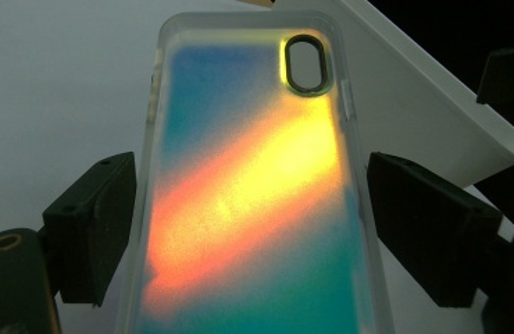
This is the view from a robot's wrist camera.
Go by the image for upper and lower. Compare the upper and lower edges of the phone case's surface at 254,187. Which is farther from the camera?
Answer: Upper.
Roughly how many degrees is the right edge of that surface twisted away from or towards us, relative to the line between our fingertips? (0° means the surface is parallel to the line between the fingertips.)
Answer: 0 deg.
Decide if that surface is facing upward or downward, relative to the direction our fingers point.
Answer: Up.
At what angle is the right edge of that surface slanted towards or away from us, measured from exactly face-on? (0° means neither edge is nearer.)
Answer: Away by 6 deg.
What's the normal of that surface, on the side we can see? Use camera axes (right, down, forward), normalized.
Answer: (0.11, -0.41, -0.91)
